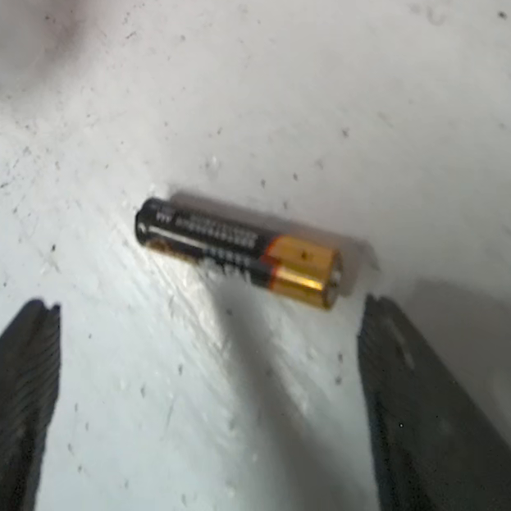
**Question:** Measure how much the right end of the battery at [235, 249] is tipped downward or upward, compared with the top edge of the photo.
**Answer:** Downward by 18°.

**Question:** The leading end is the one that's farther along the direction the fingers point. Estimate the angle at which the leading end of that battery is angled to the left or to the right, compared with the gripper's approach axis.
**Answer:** To the left by 61°.

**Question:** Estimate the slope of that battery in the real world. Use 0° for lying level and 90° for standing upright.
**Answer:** 0°.

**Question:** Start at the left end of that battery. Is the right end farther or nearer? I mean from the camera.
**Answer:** Nearer.

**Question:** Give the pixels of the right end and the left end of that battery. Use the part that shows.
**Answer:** [340, 283] and [135, 217]

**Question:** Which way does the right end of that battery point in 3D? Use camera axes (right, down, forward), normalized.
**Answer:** x=0.90, y=0.24, z=-0.36

